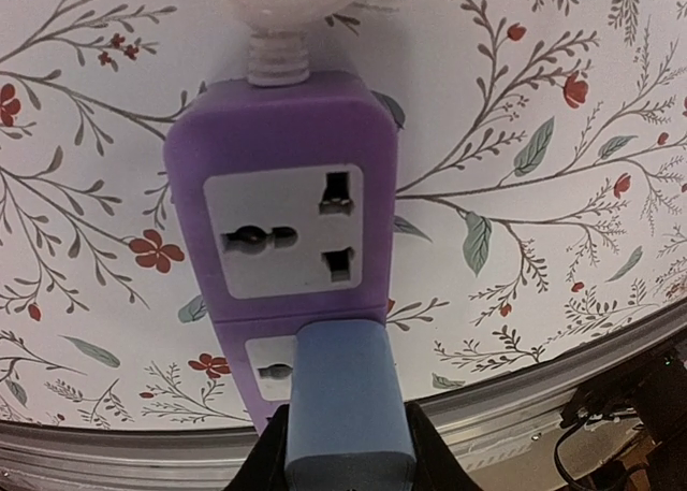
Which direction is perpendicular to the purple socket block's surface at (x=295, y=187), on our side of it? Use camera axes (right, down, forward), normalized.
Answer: x=0.13, y=0.56, z=-0.82
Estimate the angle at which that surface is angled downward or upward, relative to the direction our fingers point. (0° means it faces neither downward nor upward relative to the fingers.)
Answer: Down by 8 degrees.
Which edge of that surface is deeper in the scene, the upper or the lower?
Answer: Lower.
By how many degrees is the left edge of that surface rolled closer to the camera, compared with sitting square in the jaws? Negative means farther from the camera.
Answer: 7
